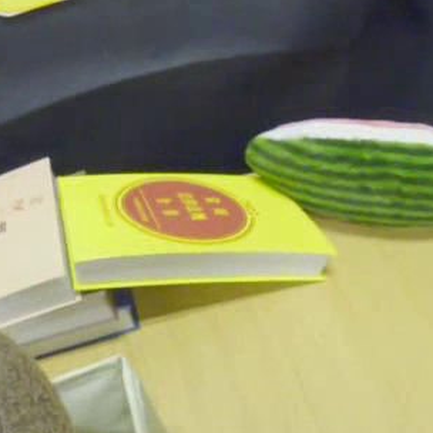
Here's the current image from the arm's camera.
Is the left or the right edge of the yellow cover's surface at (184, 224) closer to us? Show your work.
Normal (right, down, forward): (0.19, -0.85, -0.49)
Result: Left.
